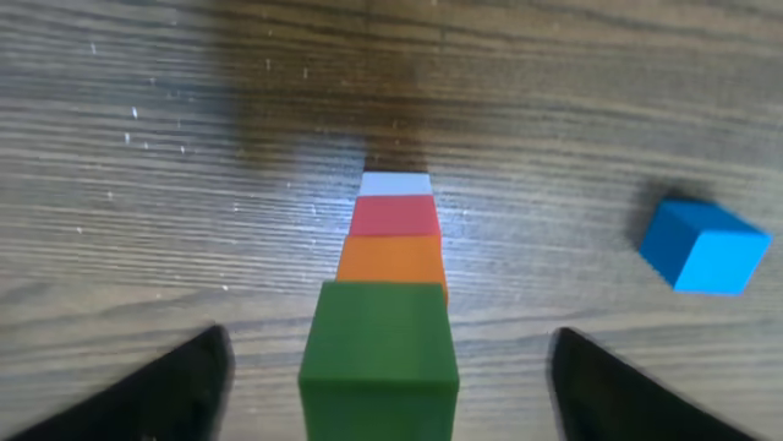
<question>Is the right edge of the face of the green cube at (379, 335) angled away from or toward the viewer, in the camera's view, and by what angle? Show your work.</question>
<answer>Normal (right, down, forward): (0.00, -0.89, -0.46)
Result: toward by 2°</answer>
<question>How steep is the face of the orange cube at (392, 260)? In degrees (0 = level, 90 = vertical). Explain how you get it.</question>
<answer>Normal (right, down, forward): (0.01, -0.87, -0.49)
Up: (0.00, 0.45, -0.89)
Result: 88°</answer>
